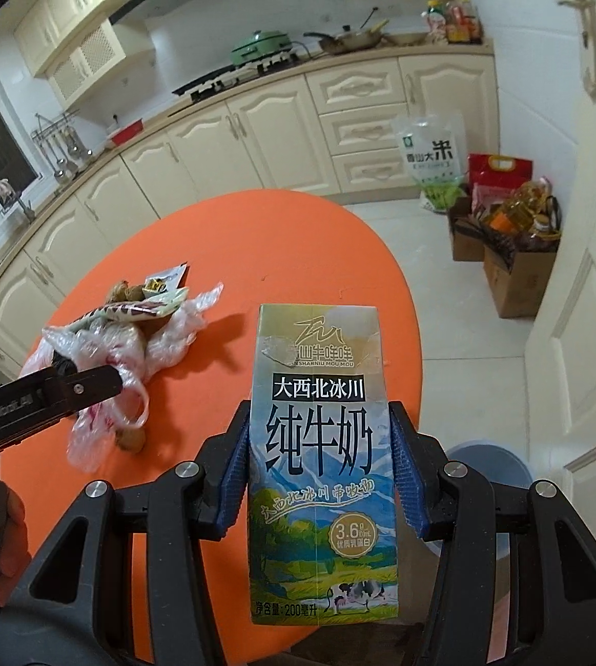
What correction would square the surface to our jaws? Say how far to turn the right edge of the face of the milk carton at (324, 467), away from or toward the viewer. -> Turn it toward the viewer by 3°
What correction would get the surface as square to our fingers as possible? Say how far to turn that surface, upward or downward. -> Turn it down by 45°
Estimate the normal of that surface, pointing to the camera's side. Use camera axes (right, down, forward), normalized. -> (-0.01, -0.49, -0.87)
